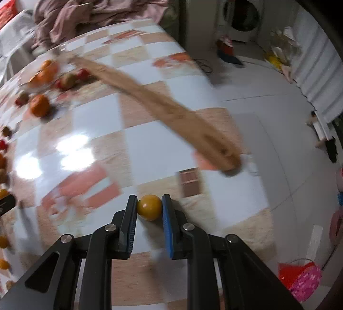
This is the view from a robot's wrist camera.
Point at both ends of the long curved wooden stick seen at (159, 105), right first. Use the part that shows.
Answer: (238, 168) and (72, 57)
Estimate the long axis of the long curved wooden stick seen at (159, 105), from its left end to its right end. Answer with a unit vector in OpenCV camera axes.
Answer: [0.73, 0.64, -0.22]
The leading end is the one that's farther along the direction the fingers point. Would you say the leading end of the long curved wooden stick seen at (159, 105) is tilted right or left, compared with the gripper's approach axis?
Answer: Left
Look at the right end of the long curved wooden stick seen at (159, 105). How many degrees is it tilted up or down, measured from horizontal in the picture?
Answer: 34 deg down
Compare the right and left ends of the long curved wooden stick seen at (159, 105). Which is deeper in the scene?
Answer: Left
